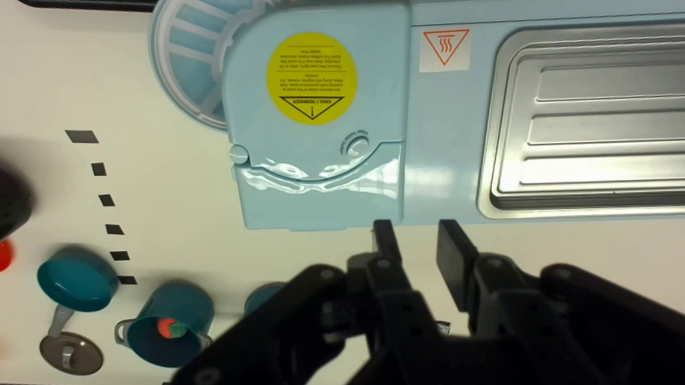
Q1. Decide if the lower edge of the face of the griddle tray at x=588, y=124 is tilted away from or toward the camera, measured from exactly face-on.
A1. Away

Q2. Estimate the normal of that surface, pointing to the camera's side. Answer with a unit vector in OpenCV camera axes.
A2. (0.02, 0.50, -0.86)

